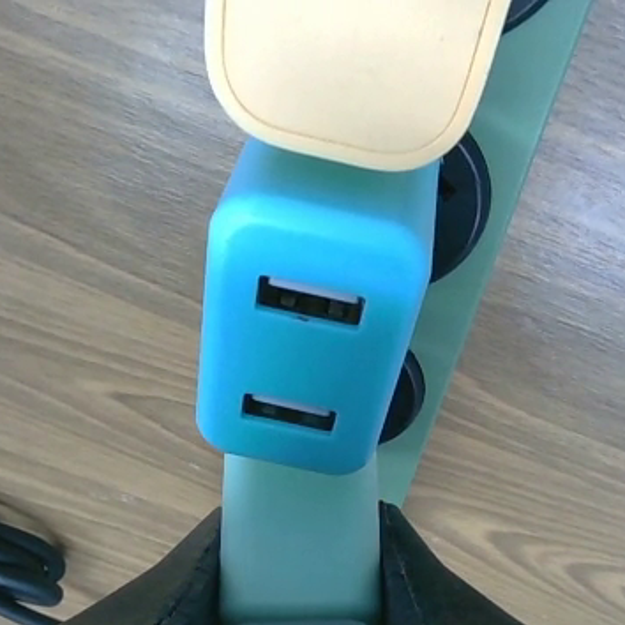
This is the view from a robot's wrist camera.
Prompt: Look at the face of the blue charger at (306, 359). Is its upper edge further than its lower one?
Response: No.

